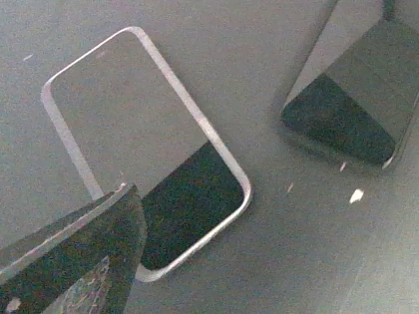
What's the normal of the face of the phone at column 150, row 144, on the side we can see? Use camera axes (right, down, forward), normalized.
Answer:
[-0.34, -0.21, -0.92]
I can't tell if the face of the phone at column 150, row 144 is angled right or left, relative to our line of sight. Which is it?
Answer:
left
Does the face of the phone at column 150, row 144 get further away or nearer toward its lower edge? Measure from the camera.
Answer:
nearer
